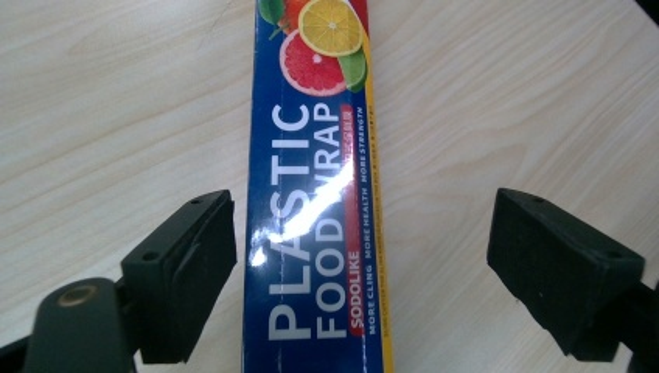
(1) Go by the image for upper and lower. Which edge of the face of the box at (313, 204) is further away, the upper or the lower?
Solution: Upper.
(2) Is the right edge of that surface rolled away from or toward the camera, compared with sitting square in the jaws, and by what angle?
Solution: 7° away.
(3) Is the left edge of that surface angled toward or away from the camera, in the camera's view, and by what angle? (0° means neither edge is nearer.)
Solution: 4° toward.
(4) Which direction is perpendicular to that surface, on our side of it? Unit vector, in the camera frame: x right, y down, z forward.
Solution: x=0.12, y=-0.28, z=-0.95
